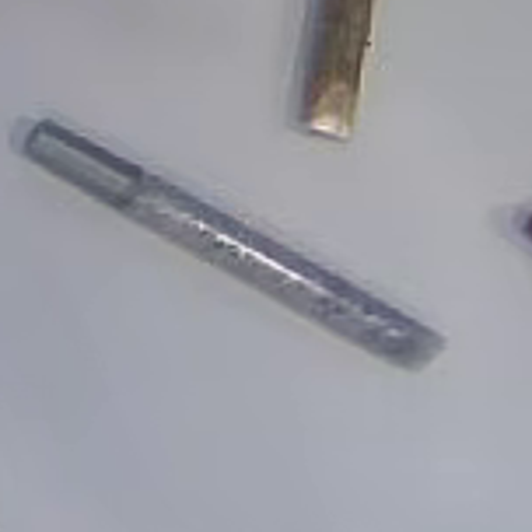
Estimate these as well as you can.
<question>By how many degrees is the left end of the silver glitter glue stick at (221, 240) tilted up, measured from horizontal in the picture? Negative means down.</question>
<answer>29</answer>
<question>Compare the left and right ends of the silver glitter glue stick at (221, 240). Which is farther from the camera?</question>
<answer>The right end</answer>
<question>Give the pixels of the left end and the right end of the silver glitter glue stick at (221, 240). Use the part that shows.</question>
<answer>(28, 132) and (433, 358)</answer>
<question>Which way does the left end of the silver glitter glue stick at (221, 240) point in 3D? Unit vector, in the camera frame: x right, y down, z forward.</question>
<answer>[-0.81, -0.49, -0.34]</answer>
